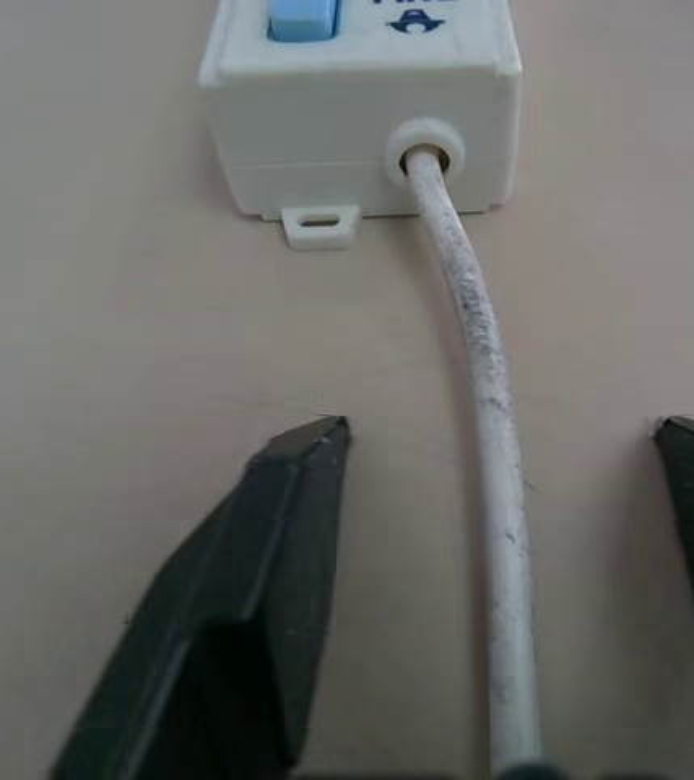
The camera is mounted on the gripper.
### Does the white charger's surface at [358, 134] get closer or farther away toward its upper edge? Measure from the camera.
closer

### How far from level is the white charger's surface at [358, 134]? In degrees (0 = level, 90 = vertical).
83 degrees

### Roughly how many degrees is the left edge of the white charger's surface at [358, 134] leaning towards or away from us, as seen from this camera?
away by 4 degrees

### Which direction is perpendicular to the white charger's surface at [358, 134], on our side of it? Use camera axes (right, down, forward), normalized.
x=-0.06, y=0.78, z=-0.63

